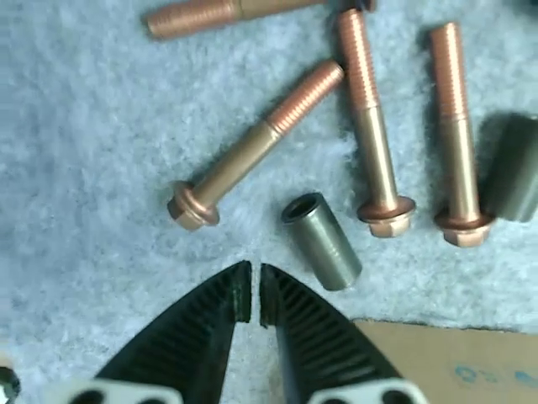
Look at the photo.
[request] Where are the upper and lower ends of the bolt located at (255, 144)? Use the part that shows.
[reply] (336, 62) and (177, 222)
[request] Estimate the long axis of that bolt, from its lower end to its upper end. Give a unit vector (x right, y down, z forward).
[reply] (0.71, -0.67, -0.20)
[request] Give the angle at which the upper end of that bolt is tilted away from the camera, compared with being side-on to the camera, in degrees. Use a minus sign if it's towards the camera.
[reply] -8
